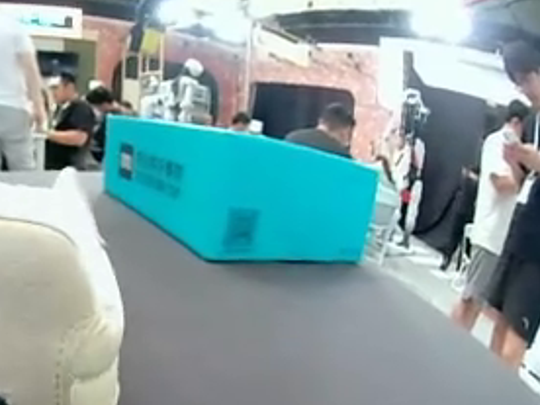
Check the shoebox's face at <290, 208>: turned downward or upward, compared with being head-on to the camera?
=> Down.
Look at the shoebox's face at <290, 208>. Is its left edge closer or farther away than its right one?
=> Closer.
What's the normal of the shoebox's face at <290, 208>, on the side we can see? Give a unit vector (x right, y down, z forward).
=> (0.64, 0.25, -0.72)
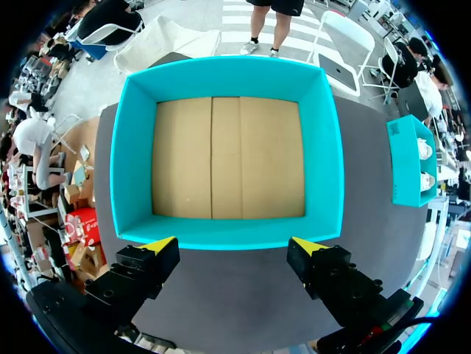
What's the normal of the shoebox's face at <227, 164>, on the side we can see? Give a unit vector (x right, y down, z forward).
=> (0.02, -0.02, -1.00)
